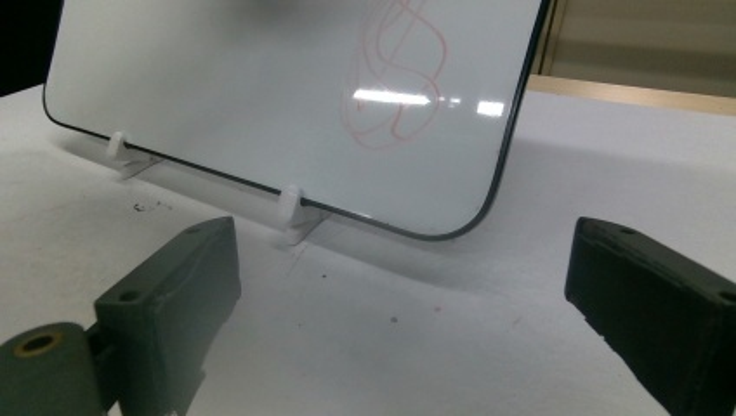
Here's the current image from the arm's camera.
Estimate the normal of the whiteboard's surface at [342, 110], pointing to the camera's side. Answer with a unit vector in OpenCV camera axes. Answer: [-0.40, -0.06, -0.92]
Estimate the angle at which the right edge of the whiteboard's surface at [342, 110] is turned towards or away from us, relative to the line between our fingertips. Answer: 24° towards us.
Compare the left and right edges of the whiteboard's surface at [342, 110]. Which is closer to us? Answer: The right edge.
